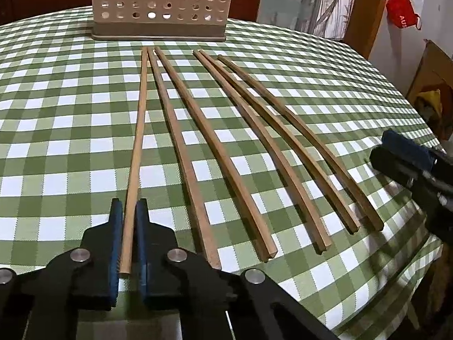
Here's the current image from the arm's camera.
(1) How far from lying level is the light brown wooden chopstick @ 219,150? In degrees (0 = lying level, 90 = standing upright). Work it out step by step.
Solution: Ends: upper 155,48; lower 271,257
Axis, lower to upper (right, down, forward): (-0.42, -0.76, 0.51)
Up: (0.29, -0.63, -0.72)
Result: 0 degrees.
